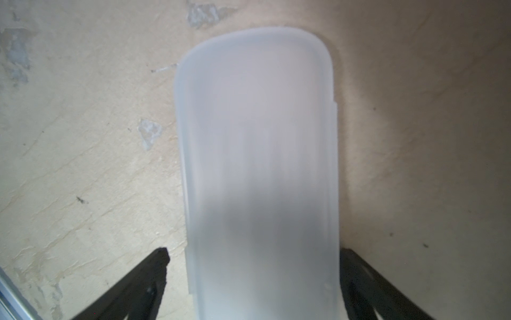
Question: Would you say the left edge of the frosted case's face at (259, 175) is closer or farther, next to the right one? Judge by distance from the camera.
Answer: Farther.

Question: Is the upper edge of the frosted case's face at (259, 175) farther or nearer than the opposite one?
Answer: Nearer.

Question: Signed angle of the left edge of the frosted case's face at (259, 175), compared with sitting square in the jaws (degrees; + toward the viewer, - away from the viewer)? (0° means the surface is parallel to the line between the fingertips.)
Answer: -10

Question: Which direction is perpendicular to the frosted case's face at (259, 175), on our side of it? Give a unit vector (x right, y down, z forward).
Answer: [-0.16, 0.12, -0.98]

